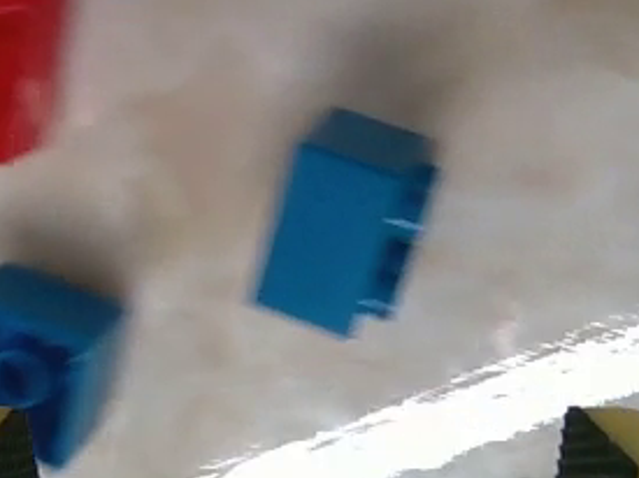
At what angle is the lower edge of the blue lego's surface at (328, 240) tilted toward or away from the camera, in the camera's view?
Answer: 20 degrees away
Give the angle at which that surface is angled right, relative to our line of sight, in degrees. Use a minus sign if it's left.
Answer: -13
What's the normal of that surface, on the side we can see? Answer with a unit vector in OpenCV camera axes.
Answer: [-0.23, 0.34, -0.91]
